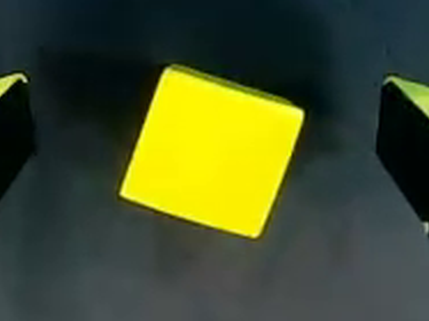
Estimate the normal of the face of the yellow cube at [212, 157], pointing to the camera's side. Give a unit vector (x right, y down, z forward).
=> (0.01, 0.21, -0.98)
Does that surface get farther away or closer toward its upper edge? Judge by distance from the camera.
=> Closer
